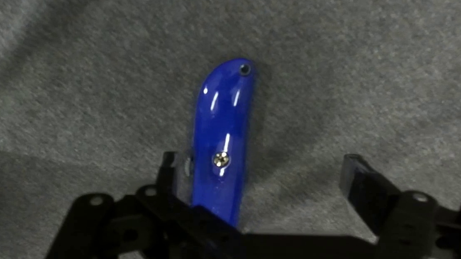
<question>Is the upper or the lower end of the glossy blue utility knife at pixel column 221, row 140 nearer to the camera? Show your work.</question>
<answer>Ends: upper column 226, row 57; lower column 215, row 224
Axis, lower to upper (right, down, forward): [0.07, -0.96, -0.28]
Result: The upper end</answer>
